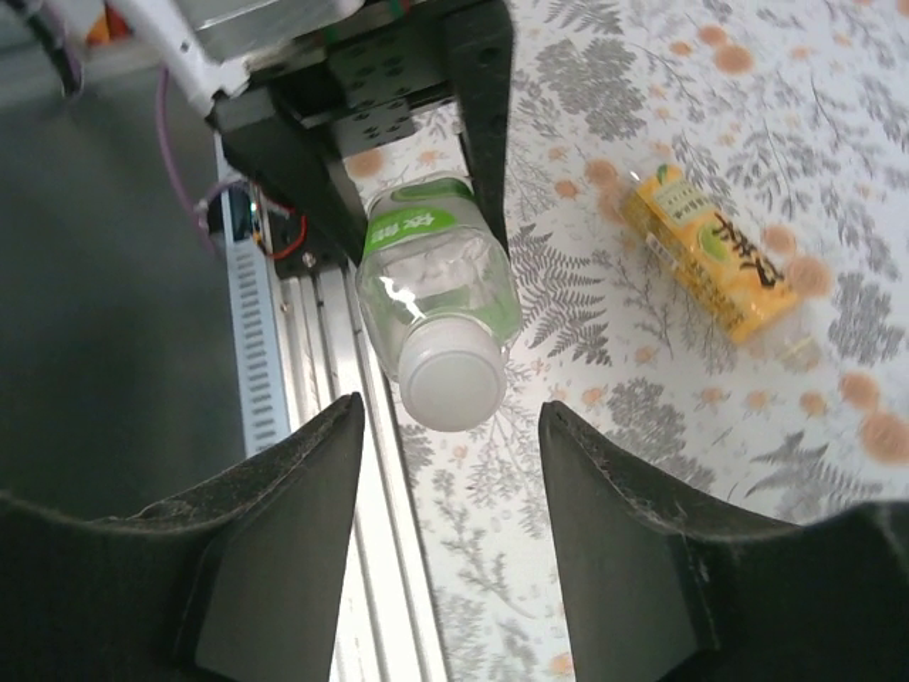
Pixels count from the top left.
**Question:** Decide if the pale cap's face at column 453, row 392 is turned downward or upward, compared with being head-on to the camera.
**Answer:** Downward.

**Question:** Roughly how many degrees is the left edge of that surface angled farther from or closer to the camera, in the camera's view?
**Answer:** 6° closer to the camera.

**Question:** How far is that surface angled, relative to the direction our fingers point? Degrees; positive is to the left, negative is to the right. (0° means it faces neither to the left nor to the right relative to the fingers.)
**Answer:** -6

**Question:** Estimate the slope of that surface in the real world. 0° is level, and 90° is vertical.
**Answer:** 48°.

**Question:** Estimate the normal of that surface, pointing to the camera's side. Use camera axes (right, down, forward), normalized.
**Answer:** x=0.09, y=0.42, z=-0.90

